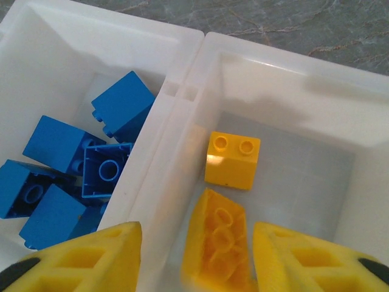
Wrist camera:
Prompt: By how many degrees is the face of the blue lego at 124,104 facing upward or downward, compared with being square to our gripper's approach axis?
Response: Up by 41 degrees

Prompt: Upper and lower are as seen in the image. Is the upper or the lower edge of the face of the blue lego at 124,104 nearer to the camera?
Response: Lower

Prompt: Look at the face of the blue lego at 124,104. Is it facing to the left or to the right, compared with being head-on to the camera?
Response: Left

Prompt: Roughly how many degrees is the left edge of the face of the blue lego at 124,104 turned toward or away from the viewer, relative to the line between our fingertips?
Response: Away by 7 degrees

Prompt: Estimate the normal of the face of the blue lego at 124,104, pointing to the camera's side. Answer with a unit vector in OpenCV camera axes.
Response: x=-0.14, y=-0.25, z=-0.96

